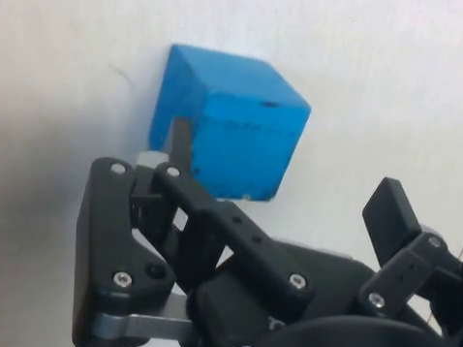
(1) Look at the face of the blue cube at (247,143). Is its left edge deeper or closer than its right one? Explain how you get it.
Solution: Normal (right, down, forward): [0.31, 0.53, -0.79]
Result: Closer.
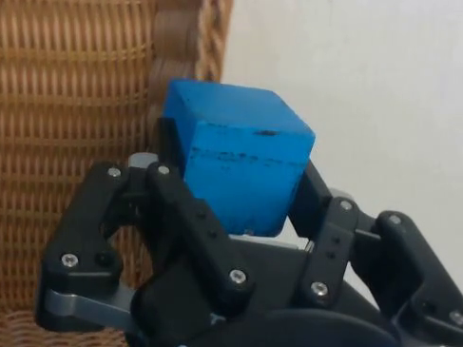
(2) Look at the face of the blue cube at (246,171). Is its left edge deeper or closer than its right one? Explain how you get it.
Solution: Normal (right, down, forward): [0.18, 0.43, -0.88]
Result: Closer.
